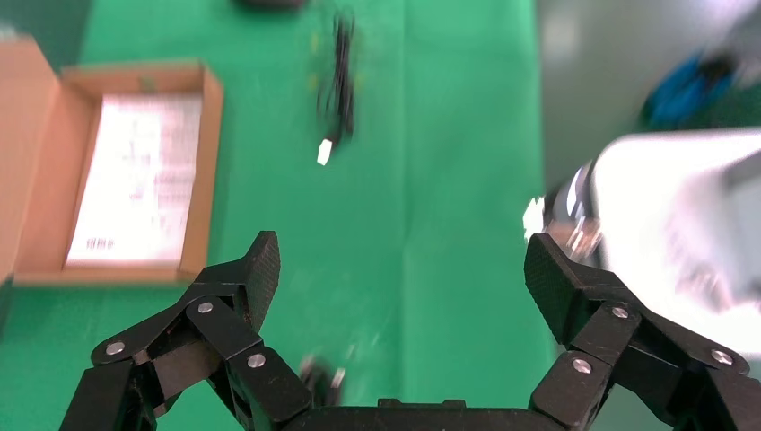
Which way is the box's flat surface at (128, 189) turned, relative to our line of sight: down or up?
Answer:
Up.
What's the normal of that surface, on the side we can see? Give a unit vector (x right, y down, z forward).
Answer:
[-0.06, -0.25, -0.97]
